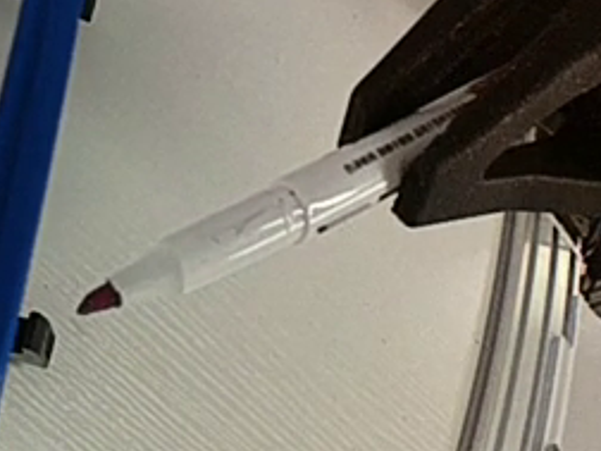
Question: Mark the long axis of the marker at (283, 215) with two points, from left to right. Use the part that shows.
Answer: (80, 314) and (480, 105)

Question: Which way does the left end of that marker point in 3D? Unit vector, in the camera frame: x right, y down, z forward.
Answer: x=-0.78, y=0.40, z=-0.49

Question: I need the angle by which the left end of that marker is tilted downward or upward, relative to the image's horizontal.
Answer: 28 degrees down

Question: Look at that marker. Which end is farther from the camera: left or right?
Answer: right

